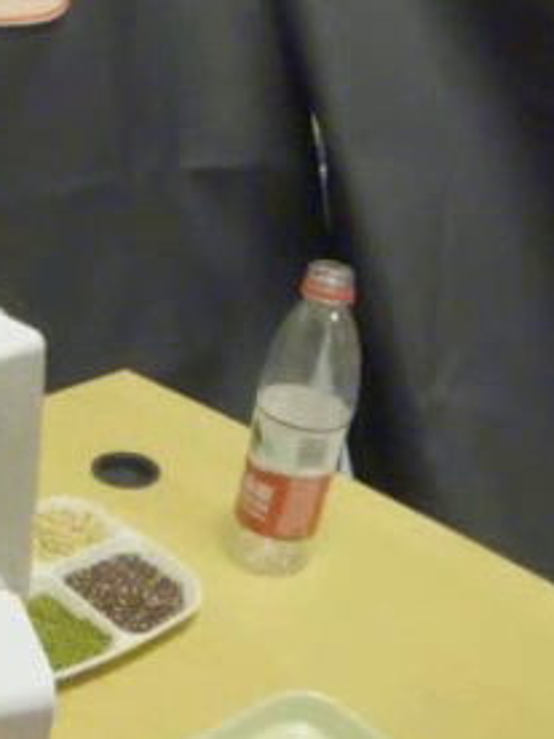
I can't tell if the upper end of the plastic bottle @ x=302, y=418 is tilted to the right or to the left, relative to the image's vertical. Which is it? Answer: to the right
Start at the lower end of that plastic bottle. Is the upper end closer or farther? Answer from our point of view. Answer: closer
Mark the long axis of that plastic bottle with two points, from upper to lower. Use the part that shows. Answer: x=330, y=260 and x=259, y=573
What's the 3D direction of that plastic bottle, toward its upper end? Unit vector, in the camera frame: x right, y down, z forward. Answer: [0.17, -0.94, -0.29]
